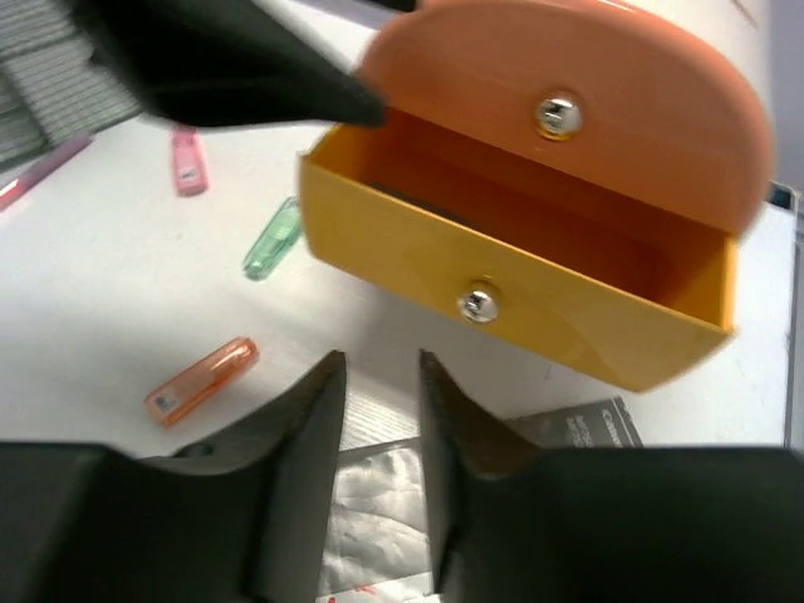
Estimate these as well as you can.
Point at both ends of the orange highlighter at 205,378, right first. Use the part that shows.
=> 255,344 and 151,414
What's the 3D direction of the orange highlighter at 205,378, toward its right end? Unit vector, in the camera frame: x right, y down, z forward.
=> (0.71, -0.53, 0.47)
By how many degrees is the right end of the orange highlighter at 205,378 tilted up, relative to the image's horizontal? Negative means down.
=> 34
